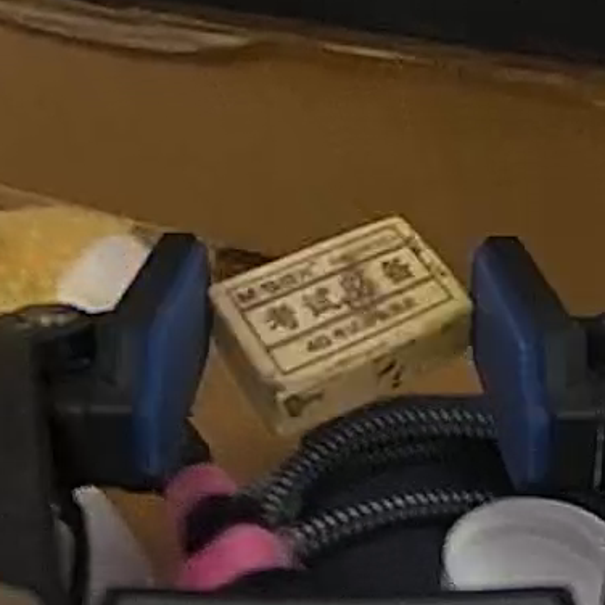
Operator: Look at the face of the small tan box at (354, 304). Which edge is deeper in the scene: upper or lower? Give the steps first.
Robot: Normal (right, down, forward): [0.05, -0.61, -0.79]
Result: The upper edge
